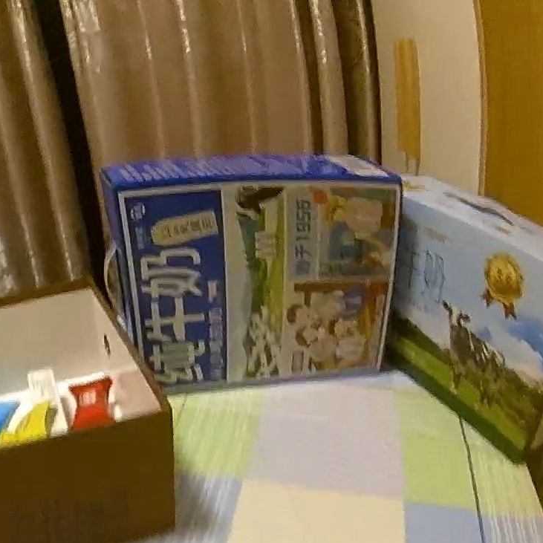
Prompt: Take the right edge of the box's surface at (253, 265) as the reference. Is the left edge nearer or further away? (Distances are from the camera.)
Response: nearer

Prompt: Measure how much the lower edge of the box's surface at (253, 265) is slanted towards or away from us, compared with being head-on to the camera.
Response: away by 22 deg

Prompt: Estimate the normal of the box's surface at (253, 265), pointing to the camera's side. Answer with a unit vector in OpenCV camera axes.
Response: x=0.33, y=0.37, z=-0.87

